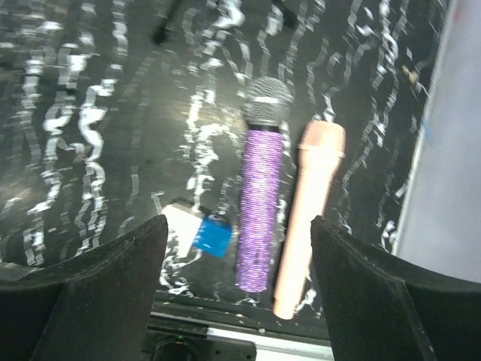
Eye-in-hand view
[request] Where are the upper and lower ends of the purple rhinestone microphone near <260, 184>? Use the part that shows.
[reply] <269, 77> and <250, 292>
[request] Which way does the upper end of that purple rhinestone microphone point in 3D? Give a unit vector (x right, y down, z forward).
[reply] (0.08, -0.99, -0.12)
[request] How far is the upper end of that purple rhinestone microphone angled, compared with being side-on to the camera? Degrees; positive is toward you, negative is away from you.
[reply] 9
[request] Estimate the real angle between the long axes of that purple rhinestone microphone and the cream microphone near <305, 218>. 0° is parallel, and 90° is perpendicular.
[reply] 7 deg
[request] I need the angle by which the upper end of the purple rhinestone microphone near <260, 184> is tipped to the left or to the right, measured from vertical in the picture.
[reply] right by 5 deg
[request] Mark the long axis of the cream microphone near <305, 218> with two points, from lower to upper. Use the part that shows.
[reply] <280, 317> and <329, 122>
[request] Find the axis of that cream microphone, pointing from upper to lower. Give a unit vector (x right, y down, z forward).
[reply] (-0.20, 0.97, 0.15)
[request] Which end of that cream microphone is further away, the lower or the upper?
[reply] lower
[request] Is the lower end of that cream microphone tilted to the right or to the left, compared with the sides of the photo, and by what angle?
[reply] left by 14 deg
